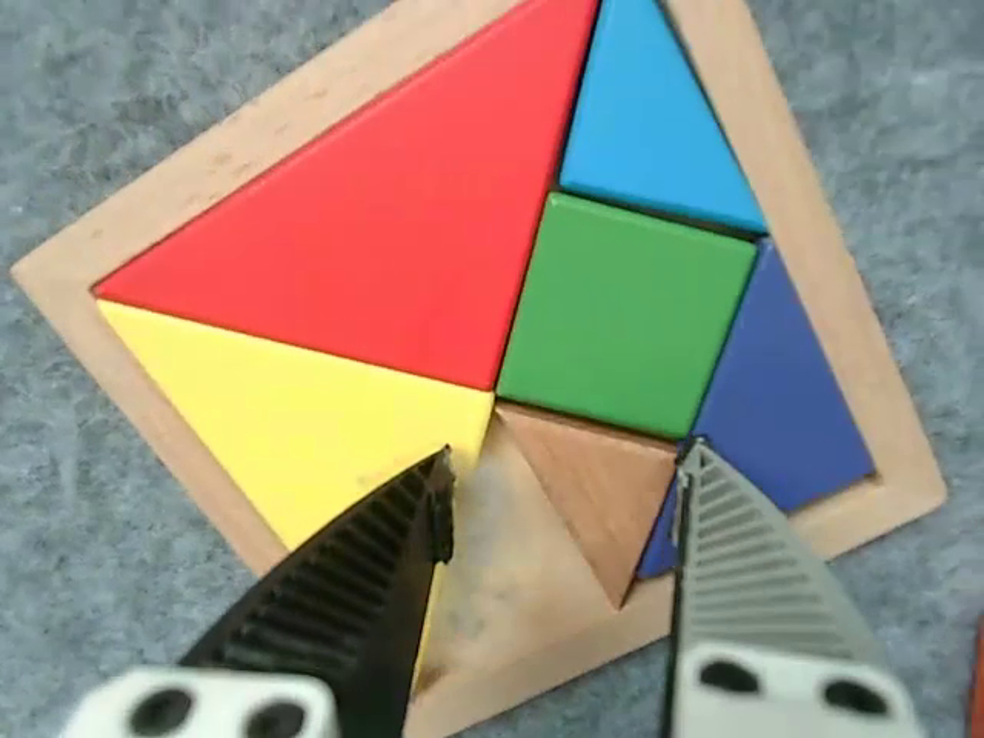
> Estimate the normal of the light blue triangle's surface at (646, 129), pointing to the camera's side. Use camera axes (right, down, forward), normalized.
[0.03, 0.32, -0.95]
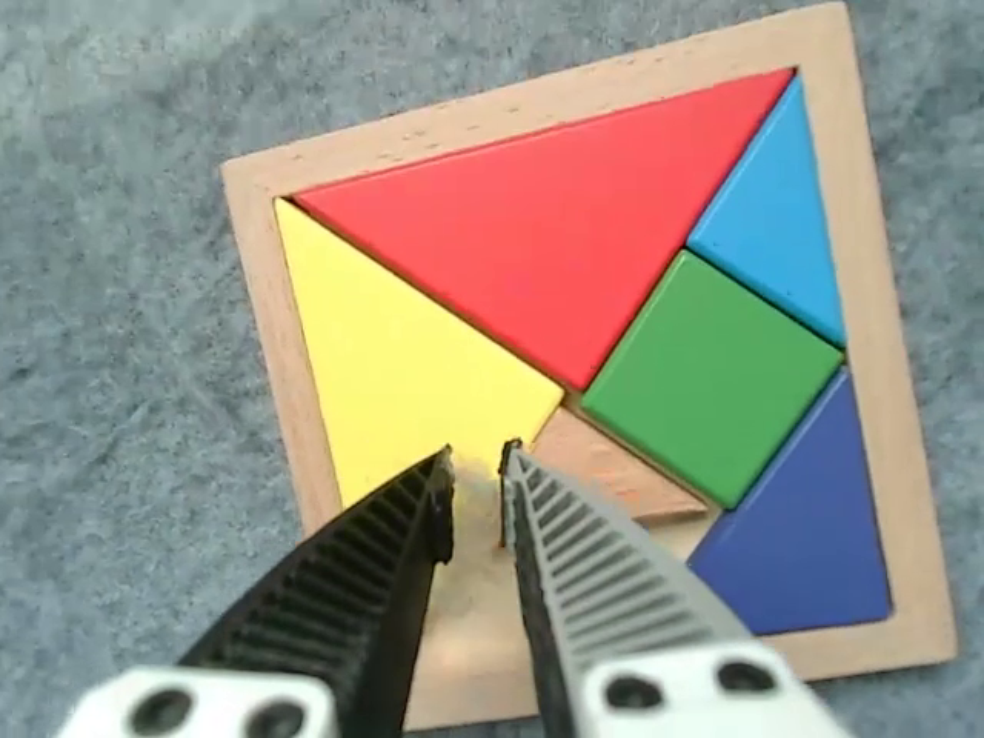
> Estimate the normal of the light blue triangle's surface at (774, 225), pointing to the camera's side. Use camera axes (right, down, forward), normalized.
[-0.12, 0.09, -0.99]
